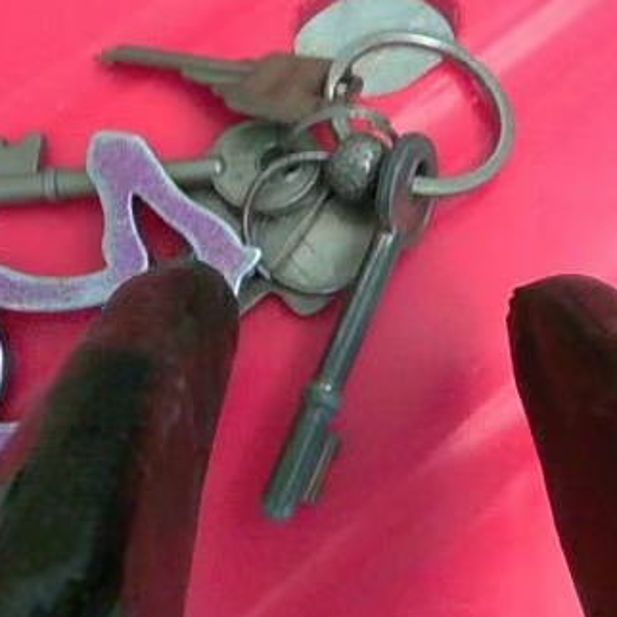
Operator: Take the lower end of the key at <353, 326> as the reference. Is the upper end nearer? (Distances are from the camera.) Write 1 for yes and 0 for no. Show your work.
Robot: Ends: upper <426, 137>; lower <278, 521>
Axis, lower to upper (right, down, forward): [0.37, -0.91, 0.21]
Result: 0
